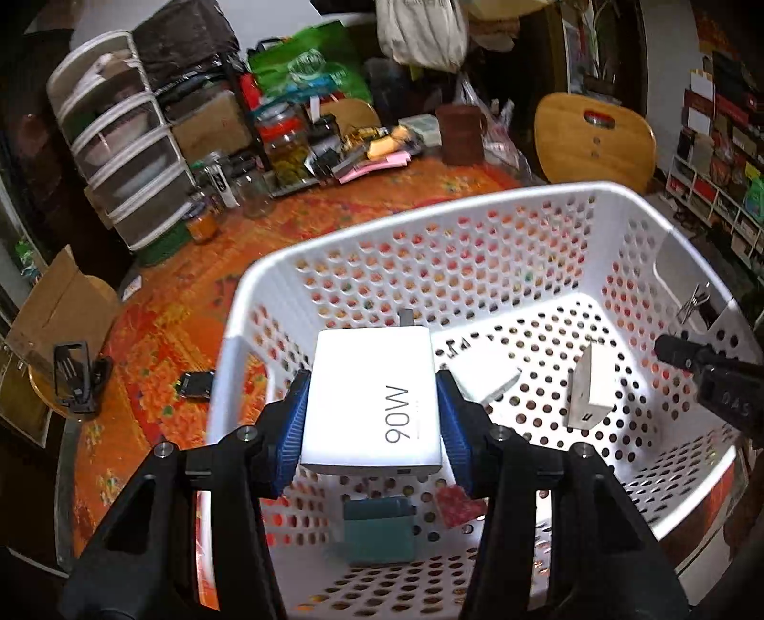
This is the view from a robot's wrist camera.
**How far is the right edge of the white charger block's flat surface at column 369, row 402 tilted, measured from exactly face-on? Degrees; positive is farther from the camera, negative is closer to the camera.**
-4

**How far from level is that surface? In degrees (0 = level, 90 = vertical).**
10°

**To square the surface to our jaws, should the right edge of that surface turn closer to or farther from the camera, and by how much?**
turn it farther from the camera by 4°

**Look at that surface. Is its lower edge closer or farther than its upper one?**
closer

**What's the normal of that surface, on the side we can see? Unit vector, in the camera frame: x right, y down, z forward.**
(-0.04, -0.68, -0.73)

